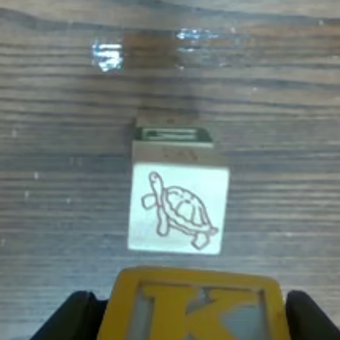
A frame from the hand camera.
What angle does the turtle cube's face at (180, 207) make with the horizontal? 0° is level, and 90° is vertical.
4°

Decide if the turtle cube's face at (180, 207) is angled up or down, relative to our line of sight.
down

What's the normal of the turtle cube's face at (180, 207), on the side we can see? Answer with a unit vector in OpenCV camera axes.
(-0.01, 0.25, -0.97)

